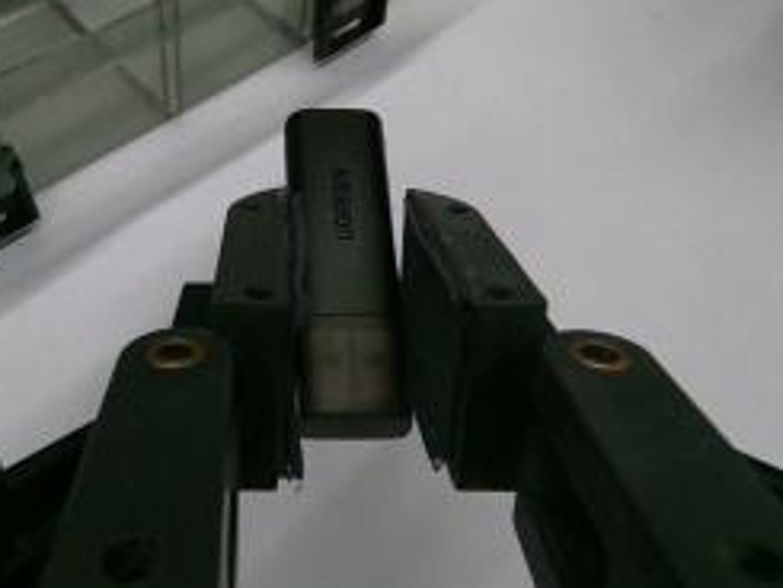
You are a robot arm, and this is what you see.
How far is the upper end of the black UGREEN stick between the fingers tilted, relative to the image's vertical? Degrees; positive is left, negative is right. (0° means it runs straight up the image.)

6

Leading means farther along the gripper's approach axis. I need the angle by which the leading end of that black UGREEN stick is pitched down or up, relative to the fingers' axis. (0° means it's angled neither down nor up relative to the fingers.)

40 degrees up

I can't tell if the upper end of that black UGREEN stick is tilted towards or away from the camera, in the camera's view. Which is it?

Away

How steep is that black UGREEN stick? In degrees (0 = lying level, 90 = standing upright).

1 degree

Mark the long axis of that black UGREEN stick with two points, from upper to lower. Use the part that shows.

<325, 108> and <363, 439>

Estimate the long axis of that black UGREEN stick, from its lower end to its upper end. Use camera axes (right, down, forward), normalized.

x=-0.13, y=-0.87, z=0.47

